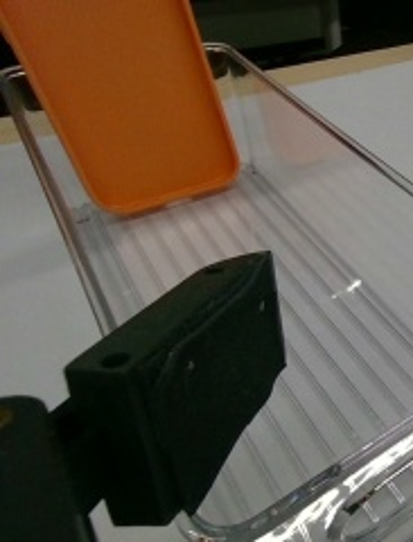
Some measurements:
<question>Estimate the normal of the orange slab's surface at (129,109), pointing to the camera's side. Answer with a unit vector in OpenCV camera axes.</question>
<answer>[0.21, 0.32, -0.93]</answer>
